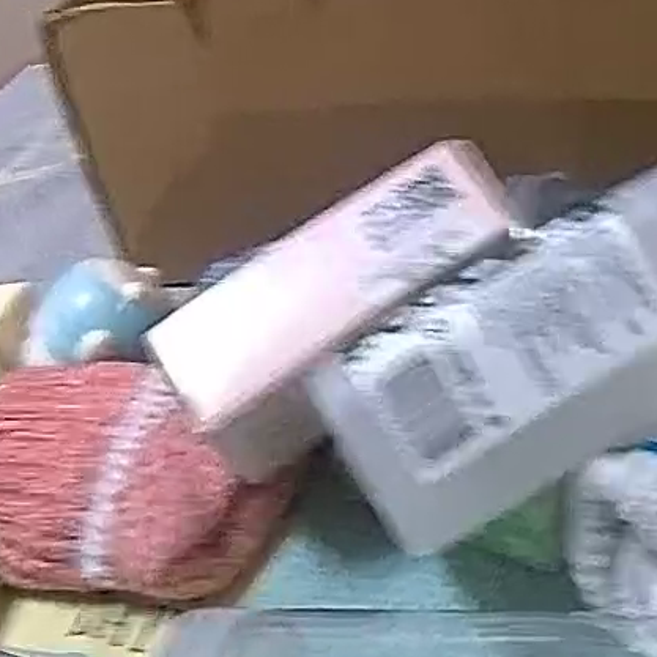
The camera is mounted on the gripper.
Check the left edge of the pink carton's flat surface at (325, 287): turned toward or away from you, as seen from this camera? away
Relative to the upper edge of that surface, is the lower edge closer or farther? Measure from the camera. closer
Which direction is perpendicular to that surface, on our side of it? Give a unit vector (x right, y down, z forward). [-0.23, -0.40, -0.89]
